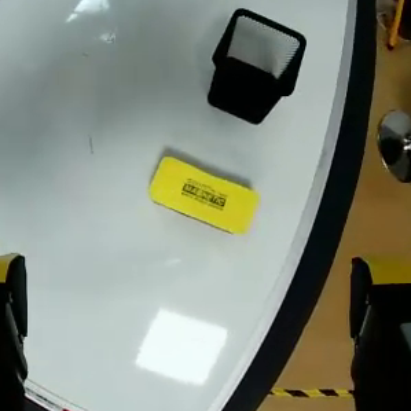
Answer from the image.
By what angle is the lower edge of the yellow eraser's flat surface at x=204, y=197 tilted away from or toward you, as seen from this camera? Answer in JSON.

{"direction": "toward", "degrees": 5}

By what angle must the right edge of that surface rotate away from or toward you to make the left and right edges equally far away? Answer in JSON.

{"turn": "toward", "degrees": 6}

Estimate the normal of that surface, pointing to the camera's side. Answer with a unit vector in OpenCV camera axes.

(0.10, -0.05, -0.99)

